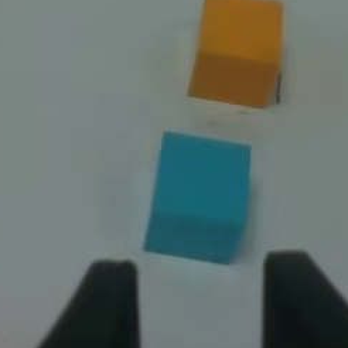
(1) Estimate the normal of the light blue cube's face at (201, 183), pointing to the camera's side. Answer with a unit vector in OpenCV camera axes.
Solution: [0.12, -0.45, -0.89]
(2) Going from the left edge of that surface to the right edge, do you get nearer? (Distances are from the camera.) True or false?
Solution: False
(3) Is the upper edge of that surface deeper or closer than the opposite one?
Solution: Deeper
